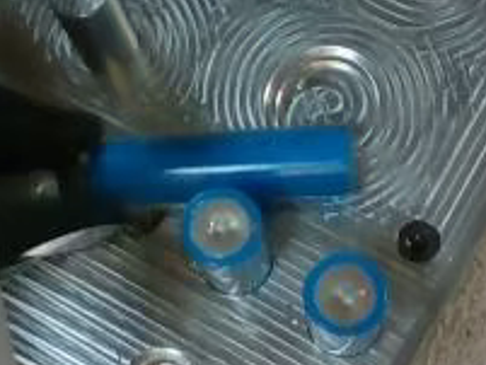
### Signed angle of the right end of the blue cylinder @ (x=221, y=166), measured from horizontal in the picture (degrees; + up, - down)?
3

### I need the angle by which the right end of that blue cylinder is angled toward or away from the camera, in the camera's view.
toward the camera by 3 degrees

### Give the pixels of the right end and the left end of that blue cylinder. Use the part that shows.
(x=355, y=158) and (x=90, y=173)

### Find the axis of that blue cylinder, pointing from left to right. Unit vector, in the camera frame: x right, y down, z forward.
x=1.00, y=-0.06, z=-0.04

